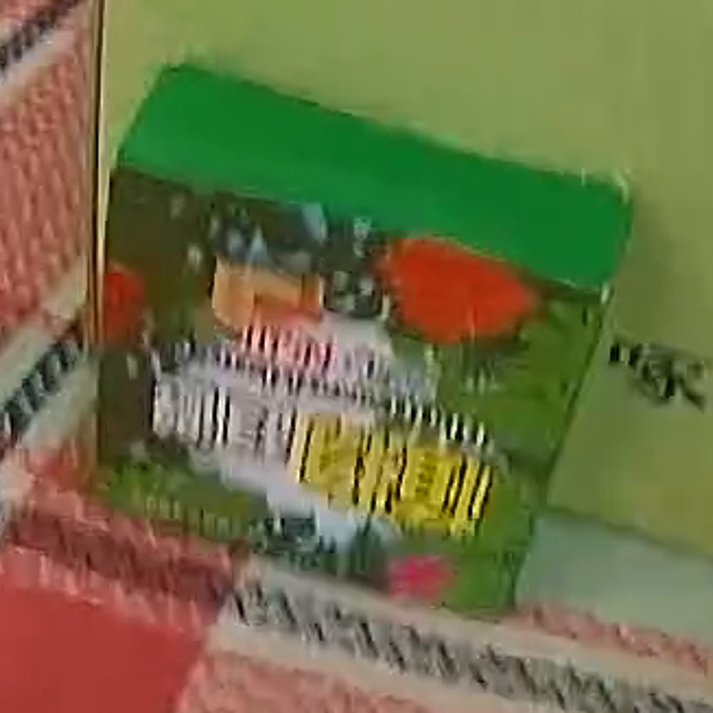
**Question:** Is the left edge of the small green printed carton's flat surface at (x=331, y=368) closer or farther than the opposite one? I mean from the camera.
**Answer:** Farther

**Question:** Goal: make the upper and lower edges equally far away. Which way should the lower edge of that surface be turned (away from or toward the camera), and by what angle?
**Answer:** Turn it 41 degrees toward the camera

